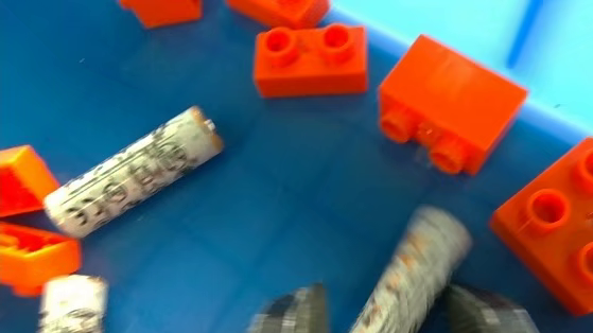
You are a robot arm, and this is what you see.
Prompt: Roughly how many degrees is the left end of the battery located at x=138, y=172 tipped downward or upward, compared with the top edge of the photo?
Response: 32° down

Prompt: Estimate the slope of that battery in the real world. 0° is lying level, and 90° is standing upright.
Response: 2°

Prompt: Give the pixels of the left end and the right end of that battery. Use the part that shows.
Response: x=54, y=224 and x=213, y=125

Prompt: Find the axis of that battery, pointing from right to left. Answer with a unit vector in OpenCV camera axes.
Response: [-0.86, 0.52, -0.03]

